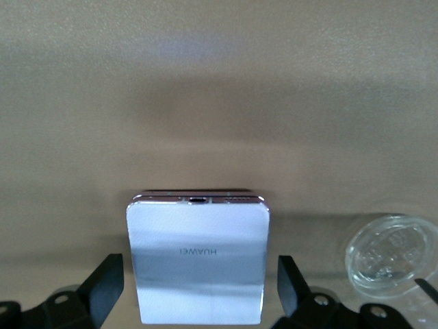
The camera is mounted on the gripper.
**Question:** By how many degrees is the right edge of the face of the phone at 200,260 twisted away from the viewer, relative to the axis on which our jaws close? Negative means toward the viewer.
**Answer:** 1

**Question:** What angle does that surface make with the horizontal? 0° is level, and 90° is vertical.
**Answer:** 1 degree

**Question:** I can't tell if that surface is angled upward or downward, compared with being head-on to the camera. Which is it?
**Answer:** down

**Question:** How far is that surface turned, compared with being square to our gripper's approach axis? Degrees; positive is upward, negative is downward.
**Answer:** -13

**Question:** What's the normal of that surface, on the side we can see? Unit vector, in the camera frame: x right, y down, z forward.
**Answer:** (0.03, 0.32, -0.95)

